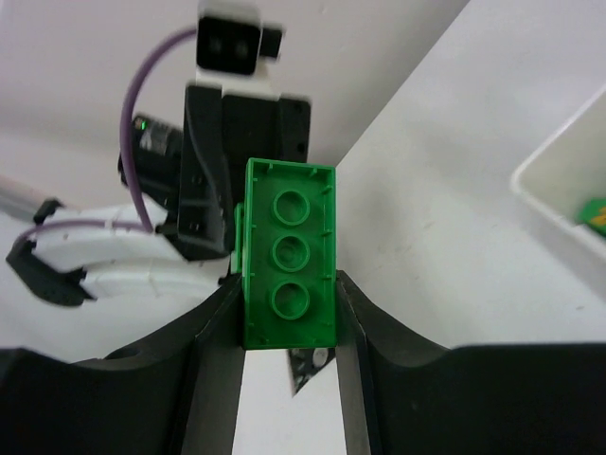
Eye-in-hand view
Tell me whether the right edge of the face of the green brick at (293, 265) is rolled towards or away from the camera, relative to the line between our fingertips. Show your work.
Normal (right, down, forward): (0.19, -0.21, -0.96)
Line between the fingertips: (1.00, -0.01, -0.01)
Result: Away from the camera.
